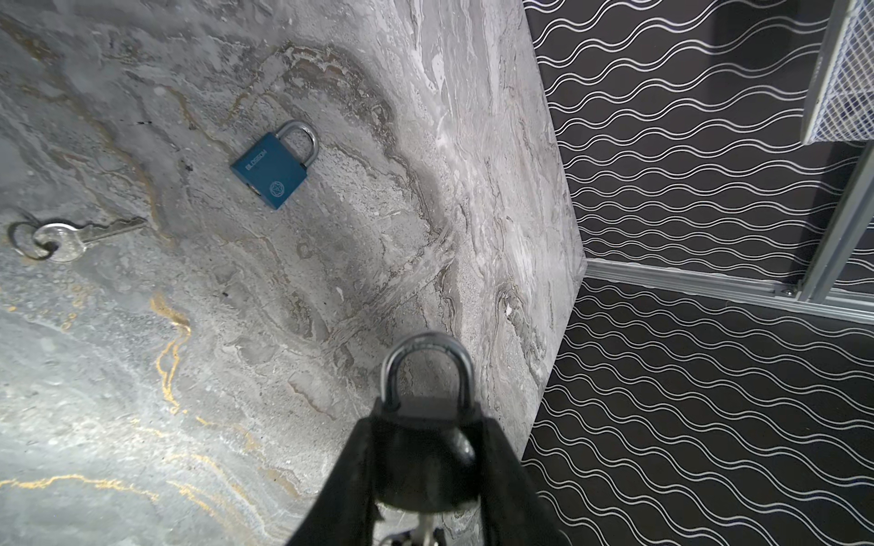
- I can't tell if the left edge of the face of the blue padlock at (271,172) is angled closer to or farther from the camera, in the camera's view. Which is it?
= Closer.
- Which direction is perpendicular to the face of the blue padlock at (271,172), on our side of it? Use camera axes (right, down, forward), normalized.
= [0.73, 0.15, -0.66]
